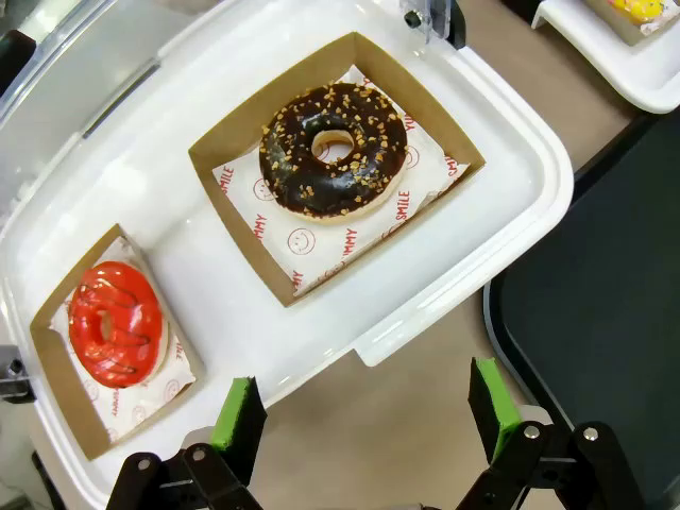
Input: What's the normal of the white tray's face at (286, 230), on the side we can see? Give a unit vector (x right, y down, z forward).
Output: x=-0.18, y=-0.14, z=-0.97
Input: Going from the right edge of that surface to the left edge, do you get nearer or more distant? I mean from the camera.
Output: more distant
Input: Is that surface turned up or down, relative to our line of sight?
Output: up
